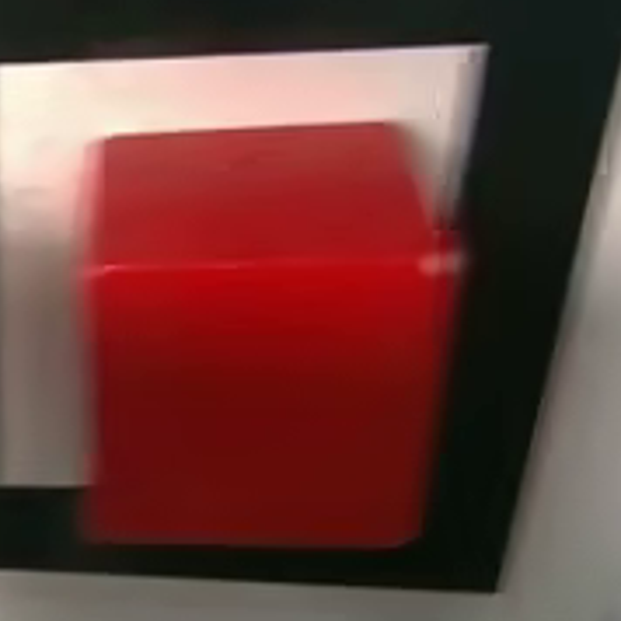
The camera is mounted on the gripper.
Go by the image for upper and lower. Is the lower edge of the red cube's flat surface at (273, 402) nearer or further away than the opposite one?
Further away

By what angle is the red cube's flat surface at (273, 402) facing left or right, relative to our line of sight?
Right by 4 deg

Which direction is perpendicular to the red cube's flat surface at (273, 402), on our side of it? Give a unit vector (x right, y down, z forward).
x=0.08, y=0.50, z=-0.86

